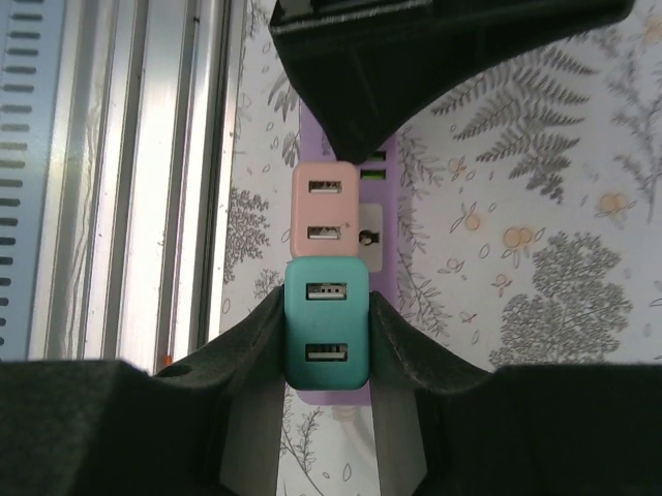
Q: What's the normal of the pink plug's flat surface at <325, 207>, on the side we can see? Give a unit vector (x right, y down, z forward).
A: x=0.00, y=-0.06, z=-1.00
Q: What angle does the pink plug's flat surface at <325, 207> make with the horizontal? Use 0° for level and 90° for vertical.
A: 1°
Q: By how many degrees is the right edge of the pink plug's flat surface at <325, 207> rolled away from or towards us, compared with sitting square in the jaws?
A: 0°
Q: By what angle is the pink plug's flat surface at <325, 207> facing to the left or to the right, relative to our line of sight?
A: 1° to the left
